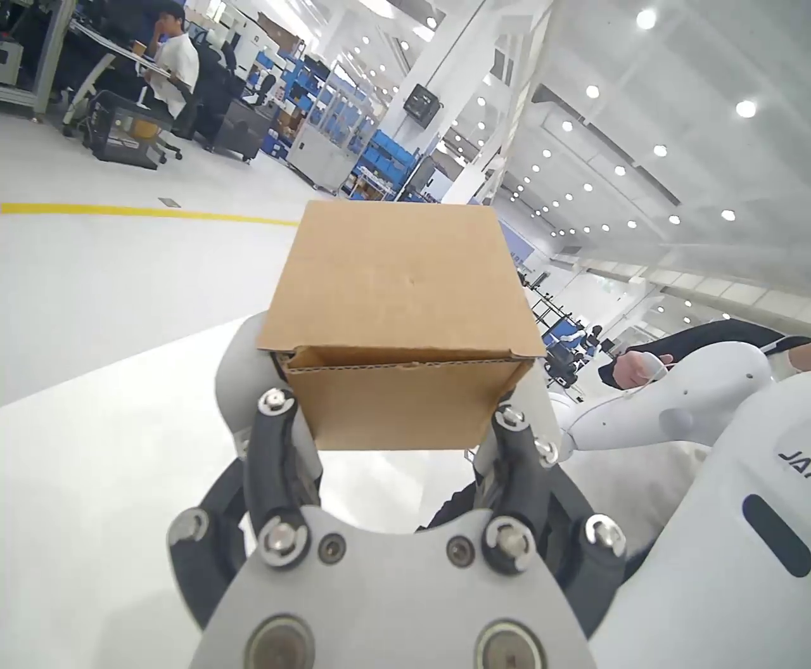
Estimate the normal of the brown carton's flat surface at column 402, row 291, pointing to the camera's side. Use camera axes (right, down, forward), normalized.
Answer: [0.06, -0.59, -0.81]
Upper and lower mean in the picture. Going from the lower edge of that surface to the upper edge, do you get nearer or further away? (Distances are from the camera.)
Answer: Further away.
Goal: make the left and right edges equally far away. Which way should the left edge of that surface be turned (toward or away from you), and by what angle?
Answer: Turn it 4 degrees away from me.
